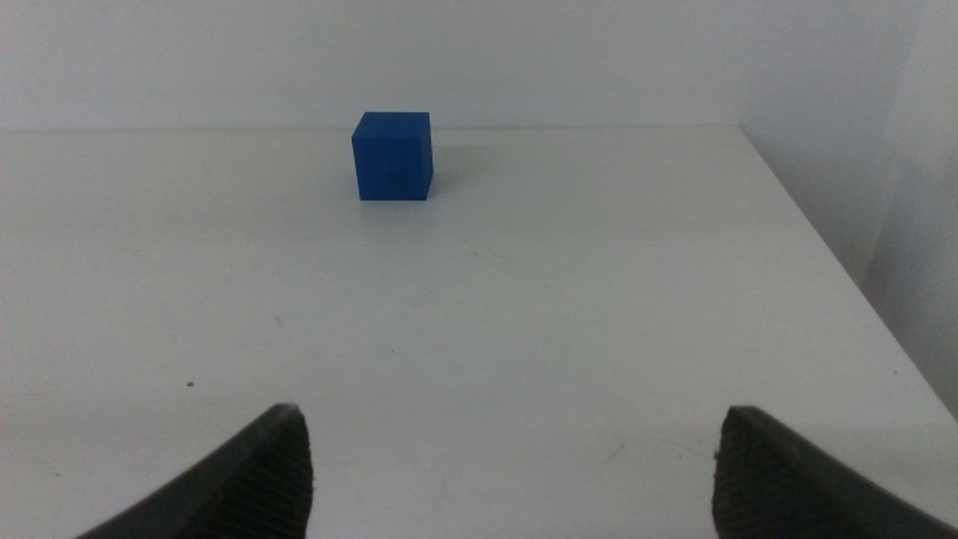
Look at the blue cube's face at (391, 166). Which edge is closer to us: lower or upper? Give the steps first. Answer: Normal (right, down, forward): (-0.03, 0.64, -0.77)
Result: The upper edge
